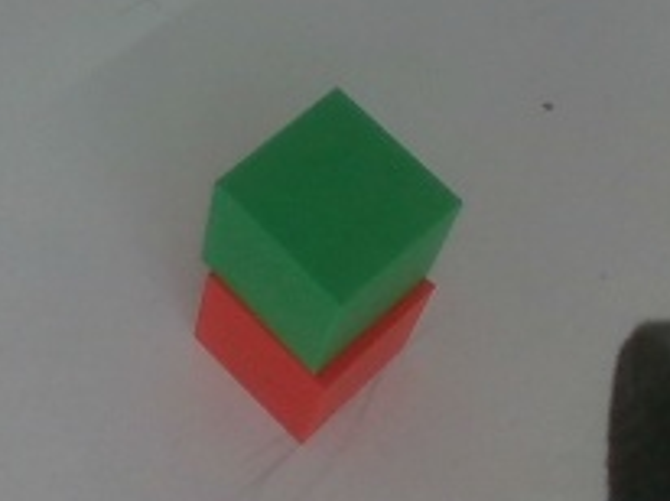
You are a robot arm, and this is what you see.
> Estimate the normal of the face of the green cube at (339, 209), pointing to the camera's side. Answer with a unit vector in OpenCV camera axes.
(0.11, -0.29, -0.95)
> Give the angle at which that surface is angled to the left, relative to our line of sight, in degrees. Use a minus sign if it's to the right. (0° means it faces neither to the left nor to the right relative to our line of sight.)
-7
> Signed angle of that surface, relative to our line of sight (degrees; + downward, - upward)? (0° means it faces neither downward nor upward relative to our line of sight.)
-19
